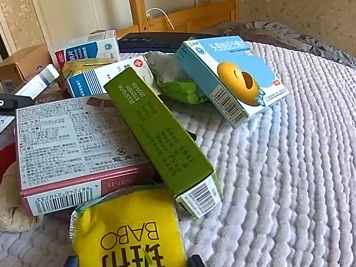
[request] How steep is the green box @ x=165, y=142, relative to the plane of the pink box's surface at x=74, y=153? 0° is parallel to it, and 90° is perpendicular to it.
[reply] 7°
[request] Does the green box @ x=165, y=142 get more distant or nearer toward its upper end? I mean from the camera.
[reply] more distant
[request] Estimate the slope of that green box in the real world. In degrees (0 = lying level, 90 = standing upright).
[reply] 13°
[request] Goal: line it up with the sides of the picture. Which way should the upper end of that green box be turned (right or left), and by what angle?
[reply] turn it right by 36°
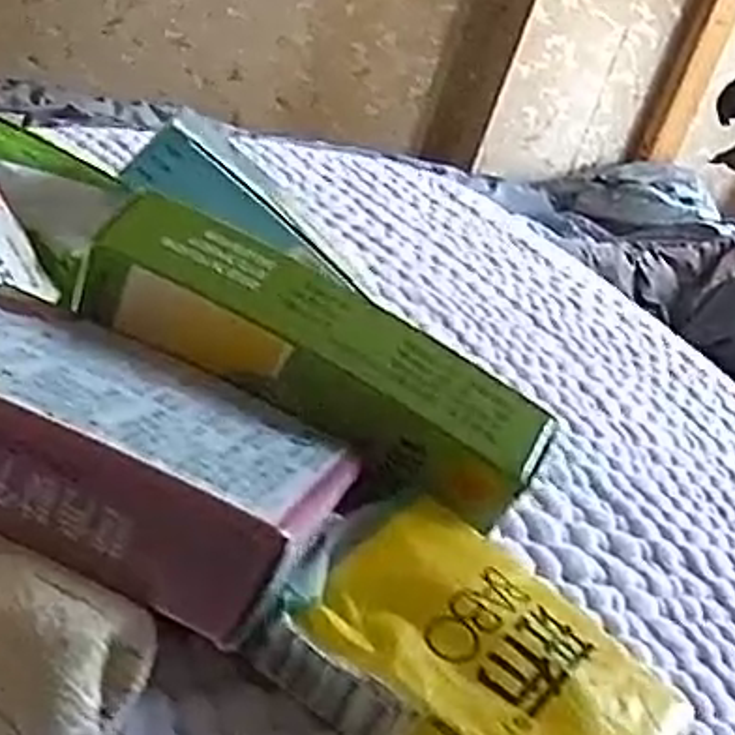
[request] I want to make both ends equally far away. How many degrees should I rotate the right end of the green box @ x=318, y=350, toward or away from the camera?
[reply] turn it away from the camera by 4°
